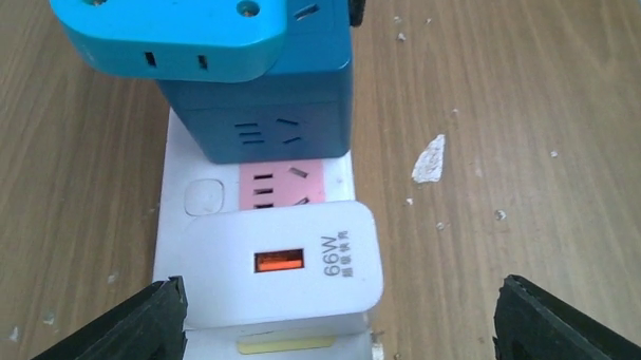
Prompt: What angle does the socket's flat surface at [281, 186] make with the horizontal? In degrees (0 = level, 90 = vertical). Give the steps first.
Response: Normal (right, down, forward): [-0.09, -0.38, -0.92]
Up: [-0.07, -0.38, -0.92]
Result: 1°

